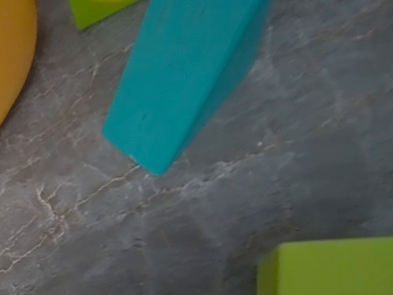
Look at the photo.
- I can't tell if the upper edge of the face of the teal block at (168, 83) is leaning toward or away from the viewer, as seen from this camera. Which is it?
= toward
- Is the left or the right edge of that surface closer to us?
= right
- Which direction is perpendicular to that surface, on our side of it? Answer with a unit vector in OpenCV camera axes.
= x=-0.41, y=0.23, z=-0.89
